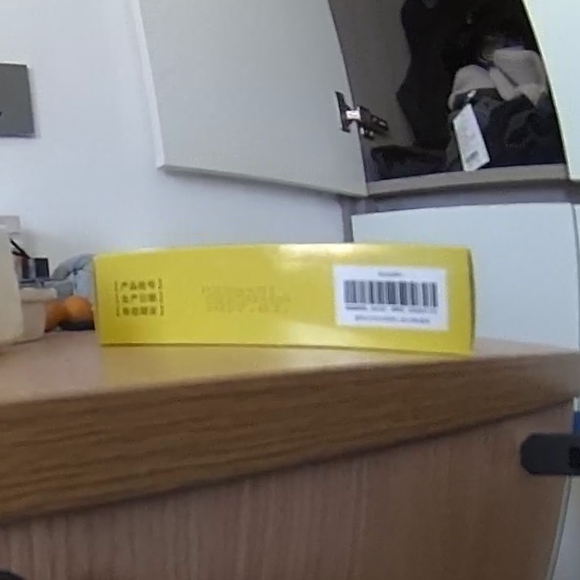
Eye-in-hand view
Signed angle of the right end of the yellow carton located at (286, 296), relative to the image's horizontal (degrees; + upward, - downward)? -1
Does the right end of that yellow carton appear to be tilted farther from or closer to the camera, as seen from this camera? closer
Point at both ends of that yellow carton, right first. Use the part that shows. (473, 306) and (94, 299)
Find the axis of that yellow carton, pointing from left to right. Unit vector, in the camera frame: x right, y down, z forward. [0.98, -0.01, -0.18]
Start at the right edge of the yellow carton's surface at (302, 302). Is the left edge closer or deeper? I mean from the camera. deeper
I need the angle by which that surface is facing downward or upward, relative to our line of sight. 1 degree down
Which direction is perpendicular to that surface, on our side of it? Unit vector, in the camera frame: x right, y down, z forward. [-0.18, 0.00, -0.98]
